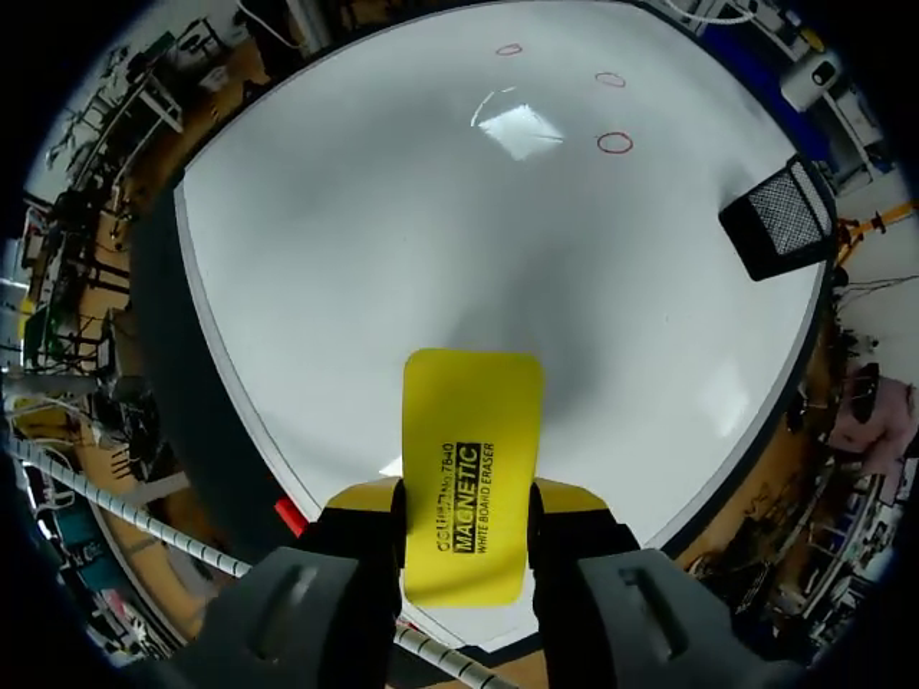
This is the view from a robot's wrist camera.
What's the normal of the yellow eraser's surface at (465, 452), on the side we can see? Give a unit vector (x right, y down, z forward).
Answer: x=0.01, y=-0.15, z=-0.99
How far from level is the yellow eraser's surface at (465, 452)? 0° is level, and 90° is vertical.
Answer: 5 degrees.
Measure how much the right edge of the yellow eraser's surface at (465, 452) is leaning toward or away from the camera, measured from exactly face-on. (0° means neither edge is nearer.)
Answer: 2 degrees away.
